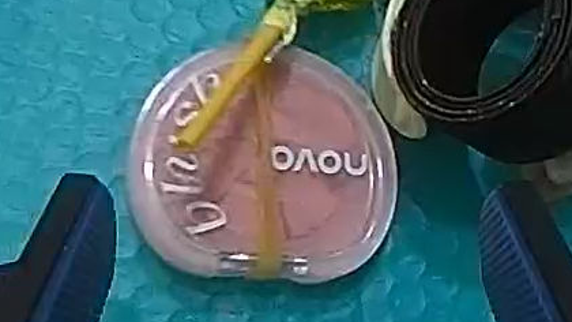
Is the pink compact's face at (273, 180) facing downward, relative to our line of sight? No
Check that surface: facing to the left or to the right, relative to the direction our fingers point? To the right
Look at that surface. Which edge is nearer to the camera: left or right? The left edge
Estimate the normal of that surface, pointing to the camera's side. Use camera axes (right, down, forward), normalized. x=0.23, y=-0.23, z=-0.94
